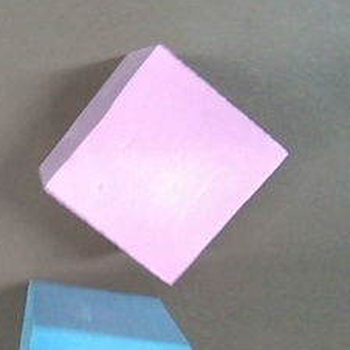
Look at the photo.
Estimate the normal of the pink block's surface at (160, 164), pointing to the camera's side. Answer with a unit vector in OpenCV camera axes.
x=0.23, y=0.13, z=-0.96
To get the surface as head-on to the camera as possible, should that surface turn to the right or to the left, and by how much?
turn it to the left by 12 degrees
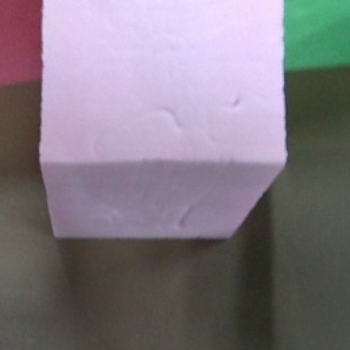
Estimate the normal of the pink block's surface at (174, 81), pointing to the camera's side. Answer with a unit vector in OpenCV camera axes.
x=0.15, y=-0.39, z=-0.91
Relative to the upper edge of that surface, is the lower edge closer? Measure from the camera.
yes
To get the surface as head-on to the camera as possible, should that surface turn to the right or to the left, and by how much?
turn it to the left by 9 degrees
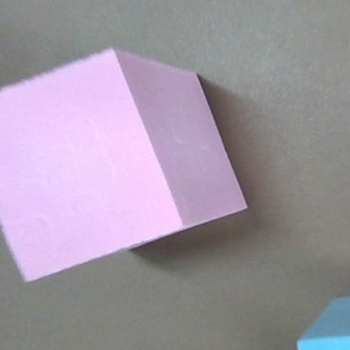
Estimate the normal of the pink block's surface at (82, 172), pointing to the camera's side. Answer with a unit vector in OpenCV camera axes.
x=-0.45, y=0.05, z=-0.89
